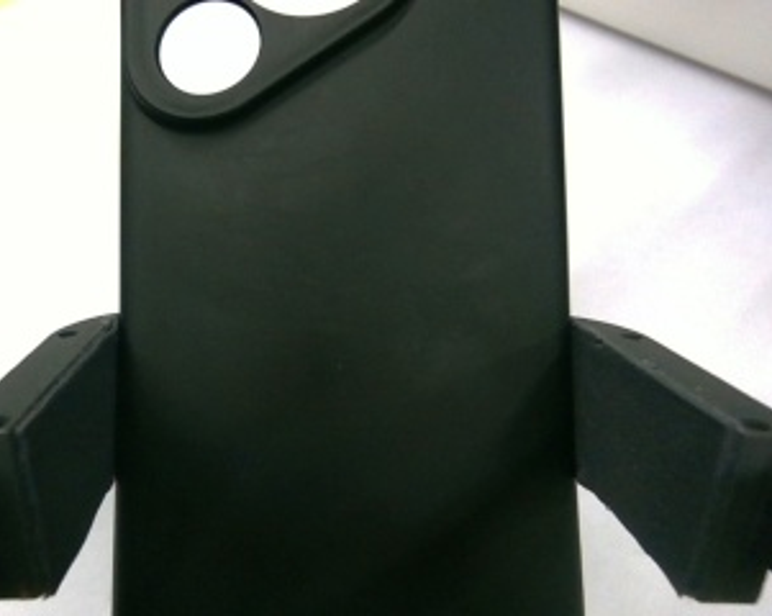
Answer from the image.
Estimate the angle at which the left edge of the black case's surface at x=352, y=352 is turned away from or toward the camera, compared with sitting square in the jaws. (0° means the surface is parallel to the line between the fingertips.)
2 deg away
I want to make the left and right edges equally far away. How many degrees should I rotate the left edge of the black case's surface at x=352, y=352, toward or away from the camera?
turn it 4 deg away from the camera
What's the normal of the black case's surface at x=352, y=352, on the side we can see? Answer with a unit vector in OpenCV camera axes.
(0.13, 0.00, -0.99)
